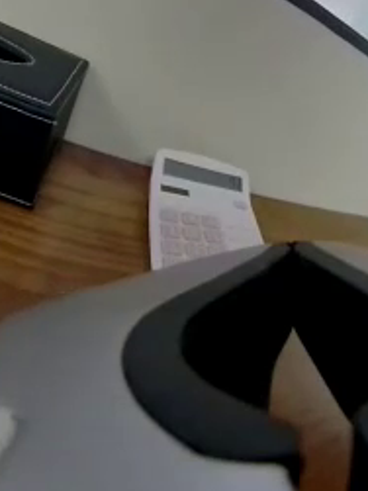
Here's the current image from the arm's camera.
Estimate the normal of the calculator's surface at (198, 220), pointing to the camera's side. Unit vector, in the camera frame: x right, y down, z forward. x=0.37, y=-0.51, z=-0.78
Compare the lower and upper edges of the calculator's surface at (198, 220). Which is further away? the upper edge
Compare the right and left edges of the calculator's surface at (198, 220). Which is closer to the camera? the left edge
